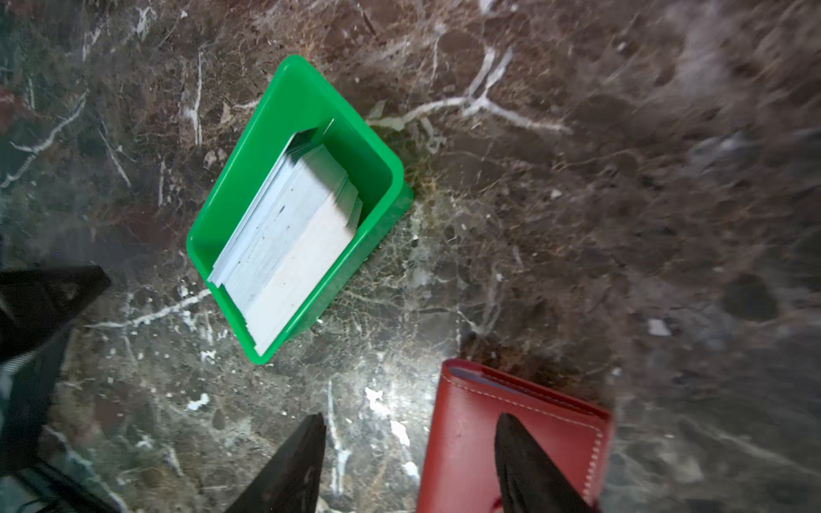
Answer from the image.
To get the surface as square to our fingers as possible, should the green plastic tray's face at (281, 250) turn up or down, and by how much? turn it 24° down
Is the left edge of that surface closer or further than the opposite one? further
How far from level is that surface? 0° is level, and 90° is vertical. 1°
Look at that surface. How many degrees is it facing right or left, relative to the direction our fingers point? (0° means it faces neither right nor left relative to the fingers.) 27° left
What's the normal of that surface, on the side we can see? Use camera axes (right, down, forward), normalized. x=-0.40, y=0.02, z=-0.92
